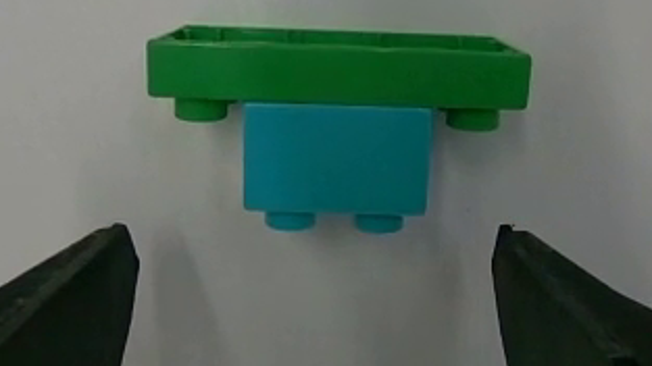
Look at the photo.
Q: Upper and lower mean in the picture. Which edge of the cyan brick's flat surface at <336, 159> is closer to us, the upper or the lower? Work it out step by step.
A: Normal (right, down, forward): (-0.01, 0.28, -0.96)
Result: the upper edge
